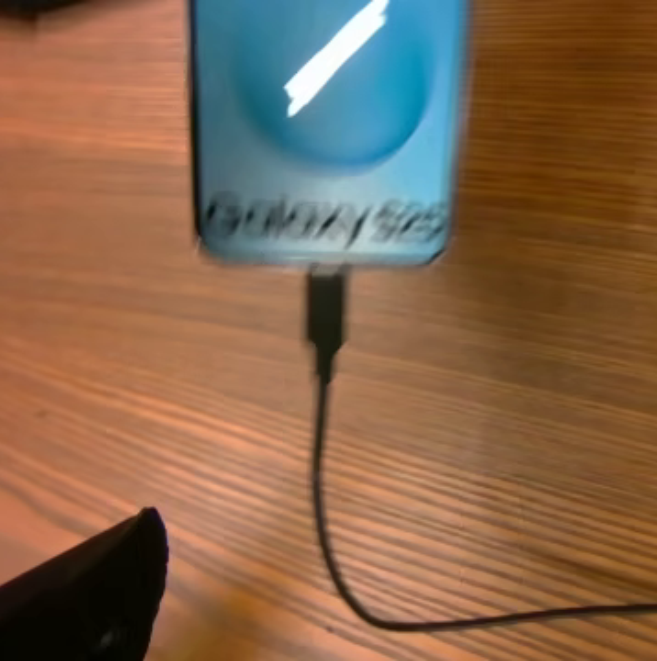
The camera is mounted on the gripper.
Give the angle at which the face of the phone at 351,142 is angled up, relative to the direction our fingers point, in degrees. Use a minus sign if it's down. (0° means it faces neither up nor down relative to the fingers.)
-3

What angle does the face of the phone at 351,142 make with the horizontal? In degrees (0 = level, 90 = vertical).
25 degrees.

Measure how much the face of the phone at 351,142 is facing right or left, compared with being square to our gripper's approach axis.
2 degrees left.

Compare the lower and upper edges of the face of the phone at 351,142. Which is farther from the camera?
The lower edge.

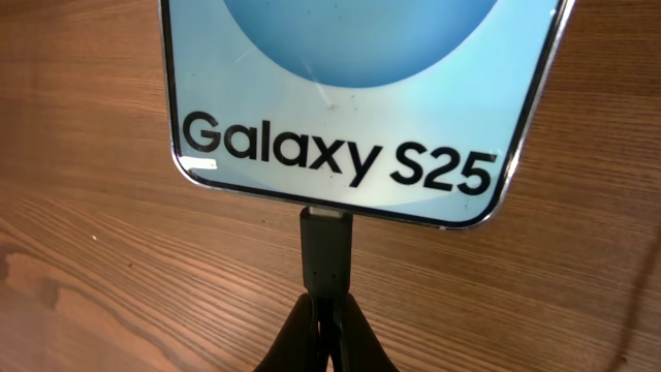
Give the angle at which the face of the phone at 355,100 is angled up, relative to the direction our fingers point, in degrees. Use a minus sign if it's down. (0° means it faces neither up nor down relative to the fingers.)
3

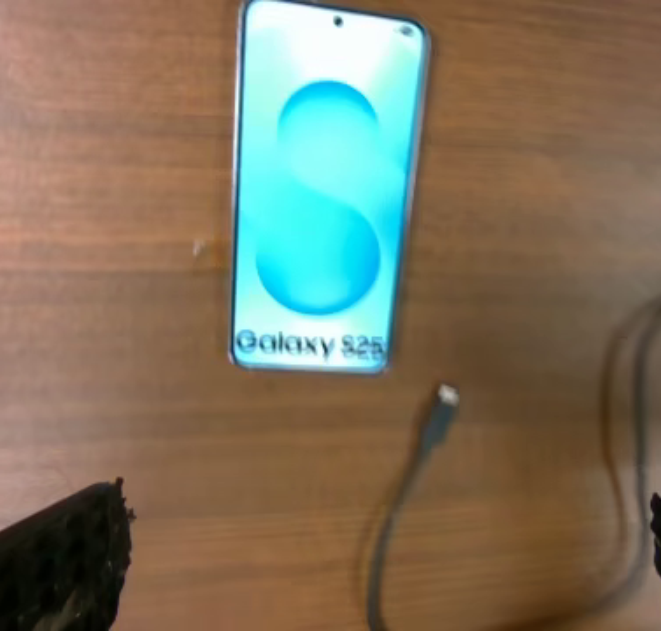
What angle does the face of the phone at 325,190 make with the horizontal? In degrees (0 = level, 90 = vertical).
1 degree.

